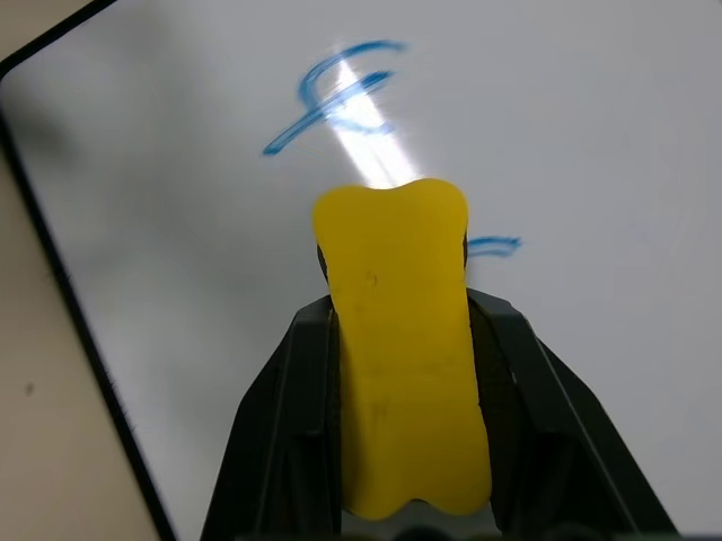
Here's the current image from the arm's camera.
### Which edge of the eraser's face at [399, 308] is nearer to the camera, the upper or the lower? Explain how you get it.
Normal (right, down, forward): x=-0.02, y=-0.39, z=-0.92
Result: Lower.

